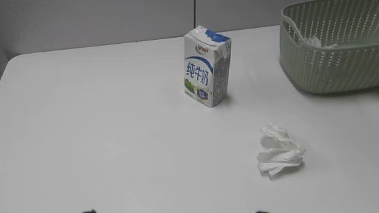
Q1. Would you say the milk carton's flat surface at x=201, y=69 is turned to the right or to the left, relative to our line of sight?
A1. to the left

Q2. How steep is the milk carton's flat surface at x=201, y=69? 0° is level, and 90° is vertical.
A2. 87 deg

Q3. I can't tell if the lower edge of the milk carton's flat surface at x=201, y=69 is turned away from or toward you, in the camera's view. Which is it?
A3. away from me

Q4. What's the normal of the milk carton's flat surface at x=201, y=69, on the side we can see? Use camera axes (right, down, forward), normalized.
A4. (-0.72, 0.42, -0.56)

